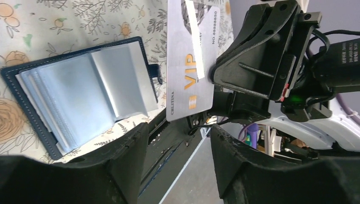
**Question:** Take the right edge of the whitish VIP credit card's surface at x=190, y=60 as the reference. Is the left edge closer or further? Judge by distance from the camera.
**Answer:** Closer.

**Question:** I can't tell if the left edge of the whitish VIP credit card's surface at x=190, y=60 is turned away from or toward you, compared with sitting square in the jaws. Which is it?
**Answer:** Toward.

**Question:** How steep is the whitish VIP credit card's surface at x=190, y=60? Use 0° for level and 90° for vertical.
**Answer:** 16 degrees.

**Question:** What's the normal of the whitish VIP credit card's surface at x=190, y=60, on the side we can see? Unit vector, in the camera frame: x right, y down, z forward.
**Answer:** [0.66, 0.24, -0.71]

